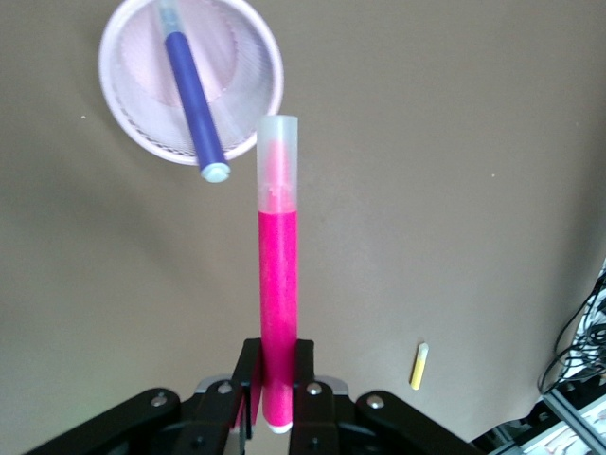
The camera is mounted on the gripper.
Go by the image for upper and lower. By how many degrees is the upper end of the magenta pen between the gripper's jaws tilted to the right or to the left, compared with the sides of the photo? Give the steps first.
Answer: Ends: upper 277,115; lower 278,432
Result: 0 deg
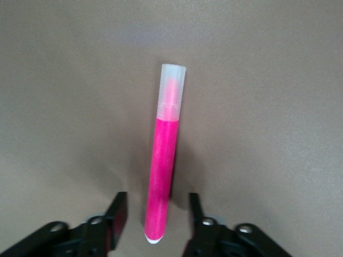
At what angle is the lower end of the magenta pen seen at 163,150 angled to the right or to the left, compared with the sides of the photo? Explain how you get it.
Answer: Ends: lower 153,243; upper 173,64
Result: To the left by 6 deg
